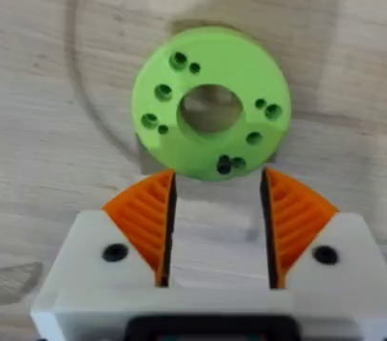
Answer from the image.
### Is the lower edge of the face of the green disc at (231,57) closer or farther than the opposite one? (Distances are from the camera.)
farther

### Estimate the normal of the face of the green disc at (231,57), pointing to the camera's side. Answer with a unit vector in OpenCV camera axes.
[-0.07, 0.54, -0.84]

